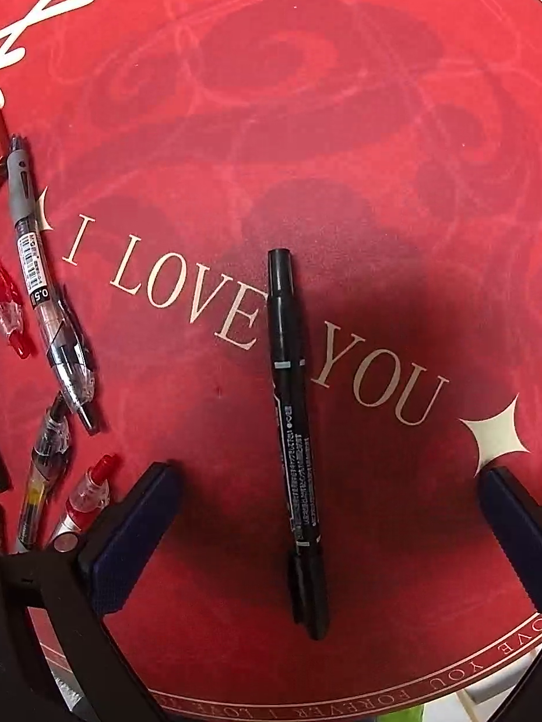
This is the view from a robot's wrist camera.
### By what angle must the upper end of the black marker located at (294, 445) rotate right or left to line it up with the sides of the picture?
Turn it right by 5°.

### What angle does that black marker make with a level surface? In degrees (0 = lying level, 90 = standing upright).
1°.

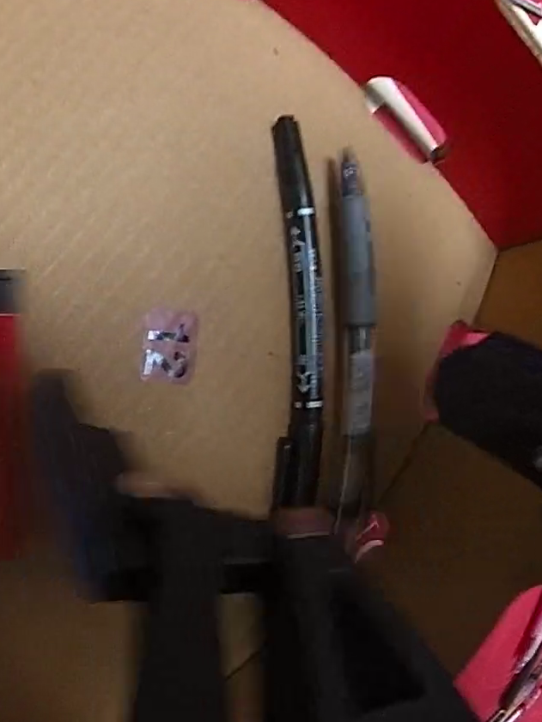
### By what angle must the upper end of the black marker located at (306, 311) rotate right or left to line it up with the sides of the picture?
Turn it right by 1°.

